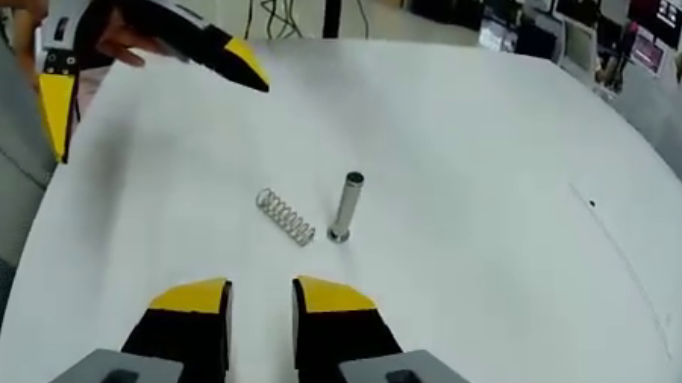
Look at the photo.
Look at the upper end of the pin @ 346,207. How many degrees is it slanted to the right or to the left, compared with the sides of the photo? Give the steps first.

Ends: upper 357,171; lower 335,241
Result: right by 18°

